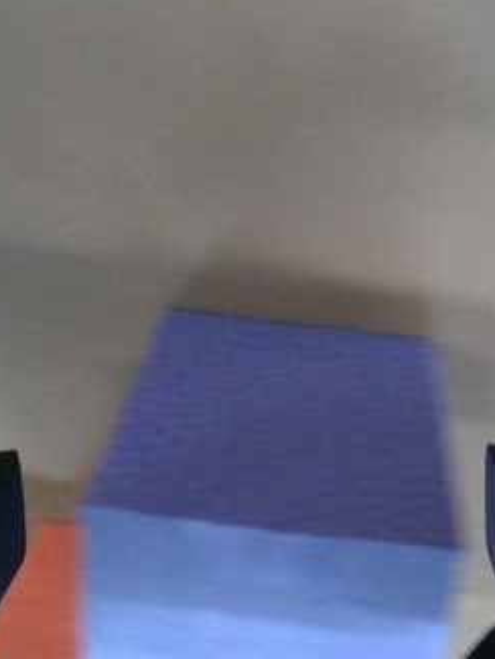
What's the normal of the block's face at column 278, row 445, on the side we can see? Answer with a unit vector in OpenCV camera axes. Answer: [0.06, -0.87, -0.49]
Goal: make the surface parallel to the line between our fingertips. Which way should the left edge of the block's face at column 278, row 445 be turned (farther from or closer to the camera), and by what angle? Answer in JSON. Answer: {"turn": "farther", "degrees": 6}
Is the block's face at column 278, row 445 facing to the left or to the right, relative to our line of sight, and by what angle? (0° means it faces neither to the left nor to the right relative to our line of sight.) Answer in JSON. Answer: {"direction": "right", "degrees": 7}
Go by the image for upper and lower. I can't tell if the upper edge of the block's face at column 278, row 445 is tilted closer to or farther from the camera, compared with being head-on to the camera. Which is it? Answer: Farther.
